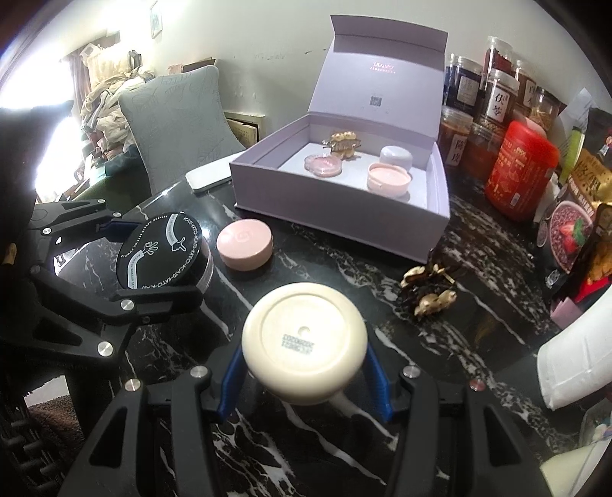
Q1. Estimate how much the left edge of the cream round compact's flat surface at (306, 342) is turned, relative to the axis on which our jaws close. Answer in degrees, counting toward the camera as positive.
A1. -5

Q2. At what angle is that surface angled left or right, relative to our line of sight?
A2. Left by 4°.

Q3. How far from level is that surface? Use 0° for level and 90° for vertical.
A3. 5°.

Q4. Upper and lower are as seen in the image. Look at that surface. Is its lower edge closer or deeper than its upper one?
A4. Closer.

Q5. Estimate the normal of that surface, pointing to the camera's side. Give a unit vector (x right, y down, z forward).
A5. x=-0.07, y=-0.65, z=-0.76

